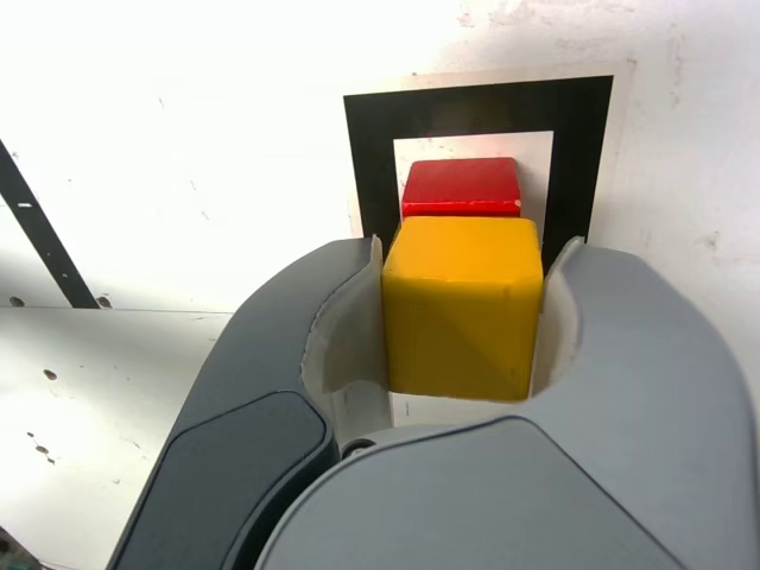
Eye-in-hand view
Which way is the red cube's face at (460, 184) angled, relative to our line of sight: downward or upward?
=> up
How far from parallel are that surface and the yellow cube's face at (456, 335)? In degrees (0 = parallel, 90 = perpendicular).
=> 79 degrees
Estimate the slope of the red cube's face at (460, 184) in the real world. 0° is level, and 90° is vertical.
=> 89 degrees
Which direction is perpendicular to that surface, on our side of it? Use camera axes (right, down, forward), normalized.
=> (-0.12, -0.81, -0.57)
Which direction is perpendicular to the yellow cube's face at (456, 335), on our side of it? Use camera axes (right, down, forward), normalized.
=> (-0.24, 0.42, -0.87)
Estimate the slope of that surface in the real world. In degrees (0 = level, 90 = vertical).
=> 11 degrees
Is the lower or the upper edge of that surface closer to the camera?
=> upper
